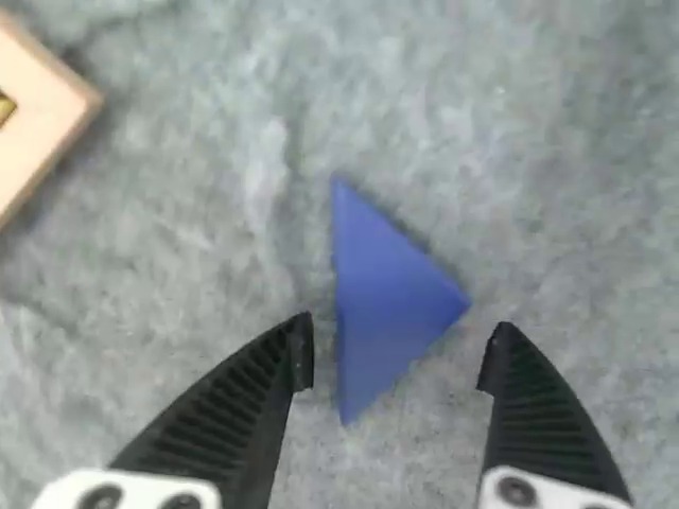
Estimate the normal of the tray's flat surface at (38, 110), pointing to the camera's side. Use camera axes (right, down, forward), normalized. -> (0.09, 0.30, -0.95)
